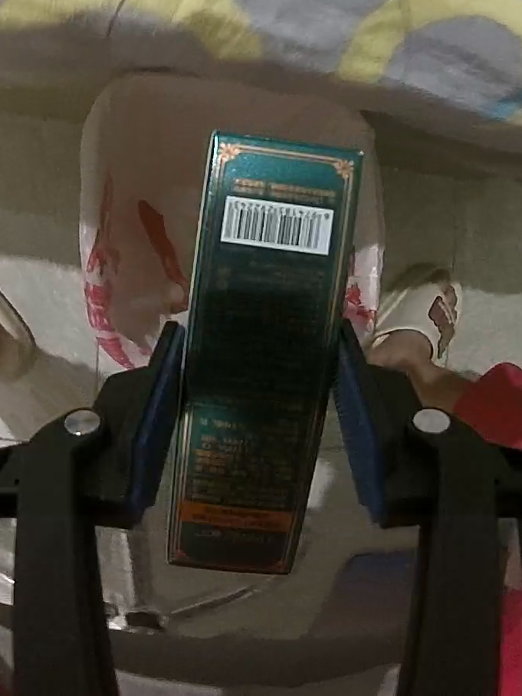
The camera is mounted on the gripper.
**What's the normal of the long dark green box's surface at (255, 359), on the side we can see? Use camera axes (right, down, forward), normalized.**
[0.04, 0.21, -0.98]

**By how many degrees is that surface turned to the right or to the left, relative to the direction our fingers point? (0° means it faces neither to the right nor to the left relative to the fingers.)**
To the right by 1°.

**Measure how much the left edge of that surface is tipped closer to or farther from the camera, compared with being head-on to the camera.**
Closer to the camera by 2°.

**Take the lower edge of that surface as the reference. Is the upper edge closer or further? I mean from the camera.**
Closer.

